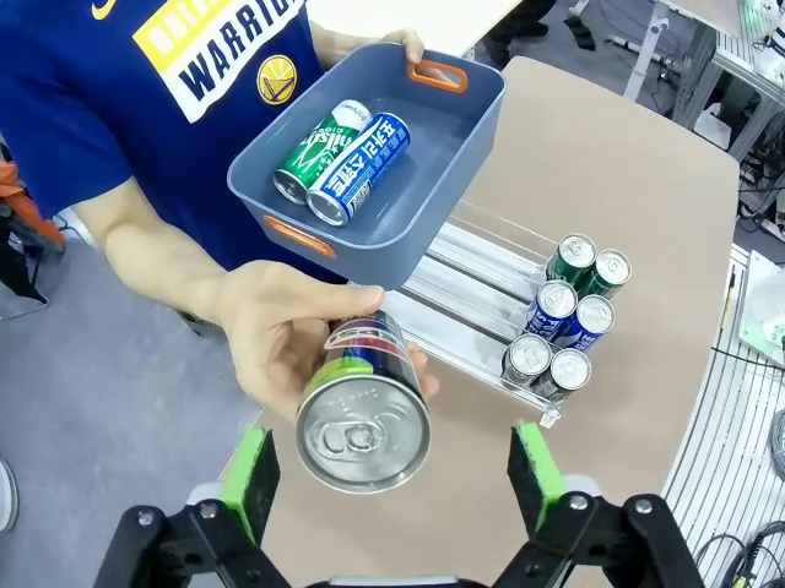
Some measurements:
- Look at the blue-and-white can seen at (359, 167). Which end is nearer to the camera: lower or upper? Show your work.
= Ends: lower (319, 217); upper (400, 118)
Axis, upper to lower (right, down, forward): x=-0.51, y=0.79, z=-0.33
Result: Lower.
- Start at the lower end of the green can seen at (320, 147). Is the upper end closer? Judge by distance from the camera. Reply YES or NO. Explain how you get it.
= Ends: upper (362, 104); lower (278, 191)
Axis, lower to upper (right, down, forward): x=0.54, y=-0.77, z=0.34
Result: NO
